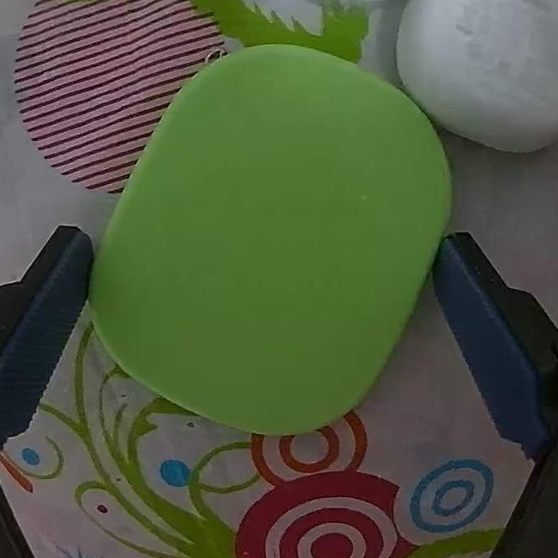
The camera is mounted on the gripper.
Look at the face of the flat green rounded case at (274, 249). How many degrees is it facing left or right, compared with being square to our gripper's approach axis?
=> left by 1°
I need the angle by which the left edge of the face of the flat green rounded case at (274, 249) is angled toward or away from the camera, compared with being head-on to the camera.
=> toward the camera by 2°
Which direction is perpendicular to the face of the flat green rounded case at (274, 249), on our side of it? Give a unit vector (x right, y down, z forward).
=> (0.04, 0.10, -0.99)
